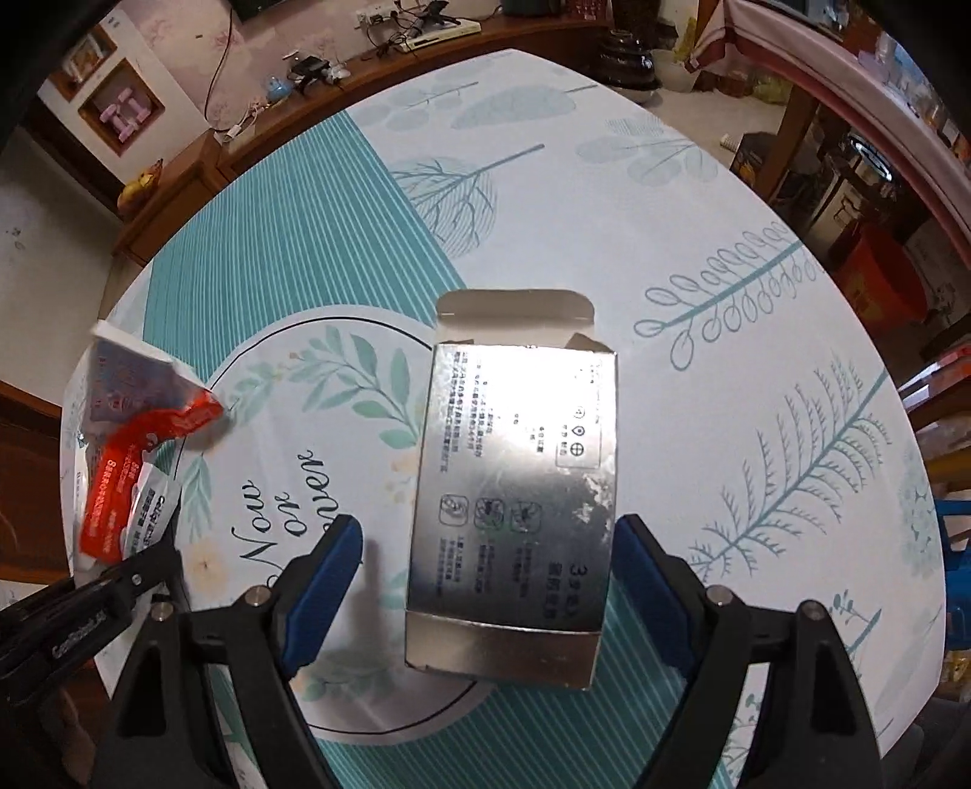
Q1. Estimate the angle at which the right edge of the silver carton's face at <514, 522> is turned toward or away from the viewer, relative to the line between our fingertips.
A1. 8° toward

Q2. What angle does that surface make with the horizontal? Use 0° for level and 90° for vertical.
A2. 2°

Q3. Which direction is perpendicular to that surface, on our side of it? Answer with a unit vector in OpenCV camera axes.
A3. (-0.14, -0.27, -0.95)

